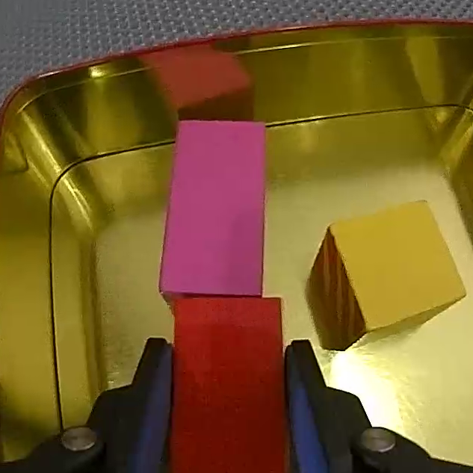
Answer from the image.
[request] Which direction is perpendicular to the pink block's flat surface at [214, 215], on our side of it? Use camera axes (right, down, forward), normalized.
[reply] [-0.03, -0.38, -0.93]
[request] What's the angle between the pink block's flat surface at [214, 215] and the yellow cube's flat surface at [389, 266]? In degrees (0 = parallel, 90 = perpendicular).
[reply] 3 degrees
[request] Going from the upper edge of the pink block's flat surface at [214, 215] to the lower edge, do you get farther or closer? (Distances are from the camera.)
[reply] closer
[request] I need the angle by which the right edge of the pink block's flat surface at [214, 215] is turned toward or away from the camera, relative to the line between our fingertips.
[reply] 4 degrees toward the camera
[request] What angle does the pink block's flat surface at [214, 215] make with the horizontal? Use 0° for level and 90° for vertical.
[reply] 1 degree
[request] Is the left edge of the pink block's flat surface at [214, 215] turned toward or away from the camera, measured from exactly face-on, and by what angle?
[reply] 5 degrees away from the camera
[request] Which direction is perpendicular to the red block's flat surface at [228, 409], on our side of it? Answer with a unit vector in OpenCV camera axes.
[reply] [-0.05, -0.36, -0.93]
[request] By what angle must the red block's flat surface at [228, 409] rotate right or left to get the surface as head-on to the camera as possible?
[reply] turn it 4 degrees right
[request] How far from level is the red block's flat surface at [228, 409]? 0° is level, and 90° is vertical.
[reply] 1 degree
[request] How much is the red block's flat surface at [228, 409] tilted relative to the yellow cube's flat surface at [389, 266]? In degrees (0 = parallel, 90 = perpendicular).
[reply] 3 degrees
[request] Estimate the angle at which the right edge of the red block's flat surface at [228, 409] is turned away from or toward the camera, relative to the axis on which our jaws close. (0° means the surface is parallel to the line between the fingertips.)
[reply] 5 degrees toward the camera
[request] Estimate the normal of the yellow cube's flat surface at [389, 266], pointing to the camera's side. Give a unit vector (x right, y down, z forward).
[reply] [-0.09, -0.39, -0.92]
